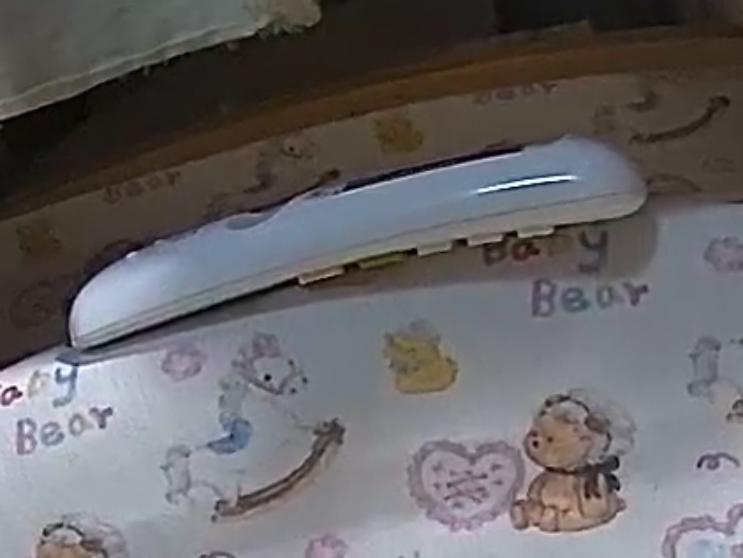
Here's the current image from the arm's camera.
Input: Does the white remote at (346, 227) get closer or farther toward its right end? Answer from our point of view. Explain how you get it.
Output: Ends: right (640, 171); left (63, 323)
Axis, left to right (right, down, forward): [0.94, -0.25, -0.22]
Result: closer
